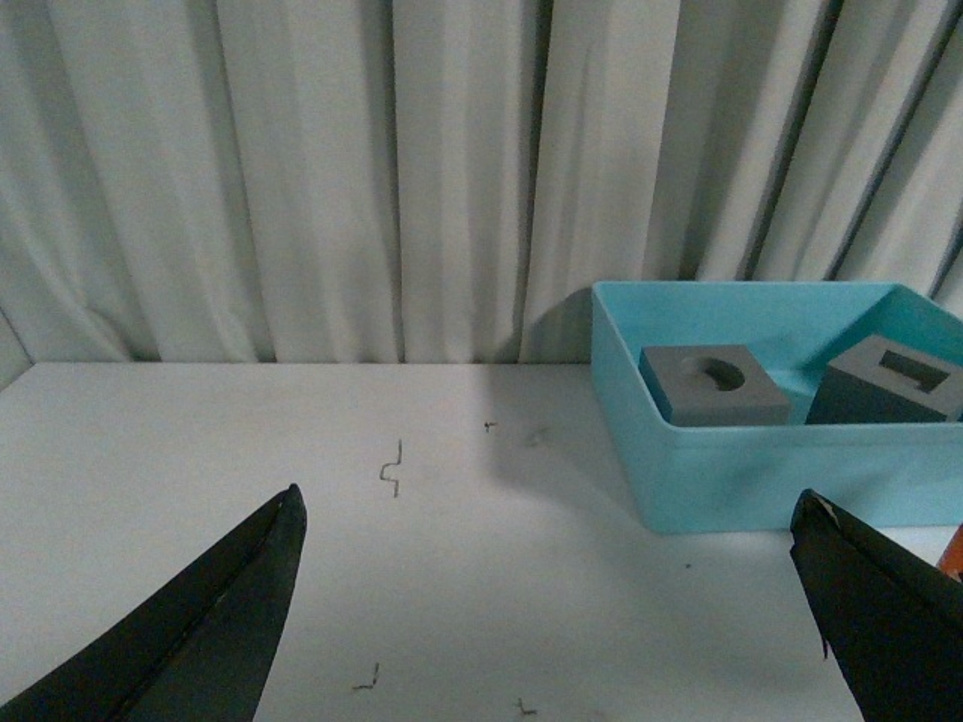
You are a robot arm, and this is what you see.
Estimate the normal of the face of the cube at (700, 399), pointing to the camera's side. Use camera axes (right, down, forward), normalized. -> [-0.01, -0.84, -0.54]
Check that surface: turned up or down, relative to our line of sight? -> Up.
